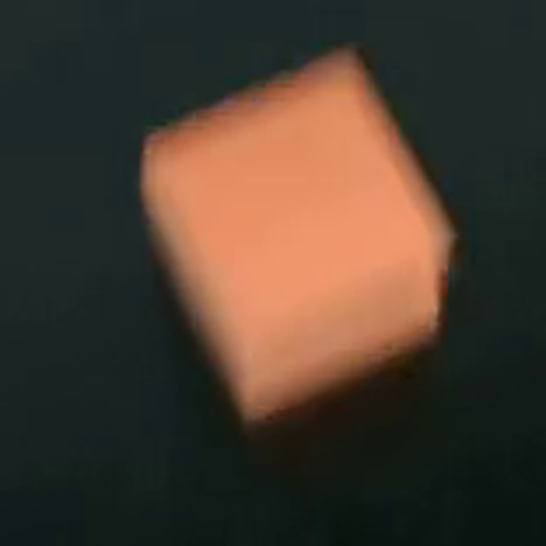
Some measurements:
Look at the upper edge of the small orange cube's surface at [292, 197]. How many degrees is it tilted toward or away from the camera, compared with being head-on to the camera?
22° away
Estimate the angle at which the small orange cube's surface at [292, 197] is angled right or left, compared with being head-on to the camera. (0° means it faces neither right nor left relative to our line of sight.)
0°
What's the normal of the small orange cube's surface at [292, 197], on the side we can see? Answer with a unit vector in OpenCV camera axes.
(0.00, -0.33, -0.94)
